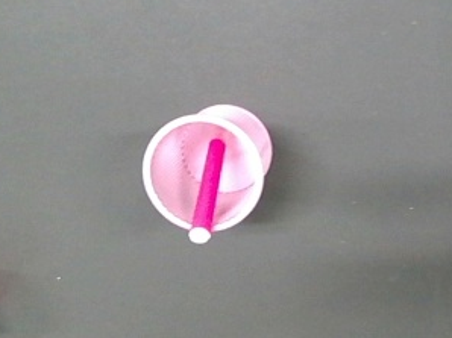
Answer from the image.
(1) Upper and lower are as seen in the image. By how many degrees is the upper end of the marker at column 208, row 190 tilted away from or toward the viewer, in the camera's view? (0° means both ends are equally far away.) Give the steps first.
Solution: Ends: upper column 218, row 138; lower column 198, row 243
Axis, lower to upper (right, down, forward): (0.13, -0.76, 0.64)
Result: 38 degrees away from the viewer
